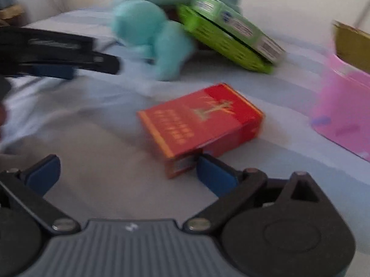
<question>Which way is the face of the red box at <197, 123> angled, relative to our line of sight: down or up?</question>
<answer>up</answer>
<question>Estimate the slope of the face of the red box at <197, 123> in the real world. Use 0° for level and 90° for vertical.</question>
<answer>2°</answer>
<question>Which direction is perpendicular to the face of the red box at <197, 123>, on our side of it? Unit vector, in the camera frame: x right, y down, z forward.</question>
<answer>x=0.04, y=-0.70, z=-0.71</answer>
